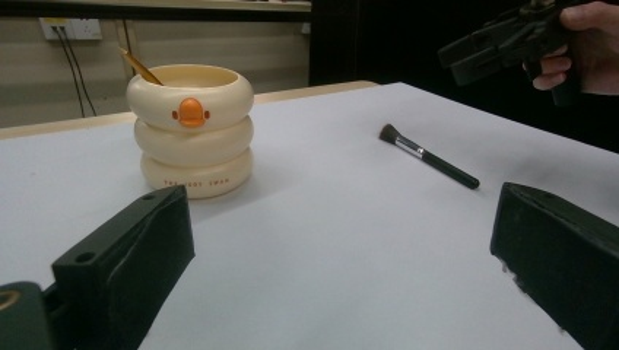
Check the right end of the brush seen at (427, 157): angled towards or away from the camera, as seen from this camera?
Towards the camera
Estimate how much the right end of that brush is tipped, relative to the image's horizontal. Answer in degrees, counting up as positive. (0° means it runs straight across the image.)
-30
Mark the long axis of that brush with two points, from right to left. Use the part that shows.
(478, 186) and (381, 130)
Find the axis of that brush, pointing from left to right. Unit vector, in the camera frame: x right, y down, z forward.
(0.52, 0.49, -0.70)
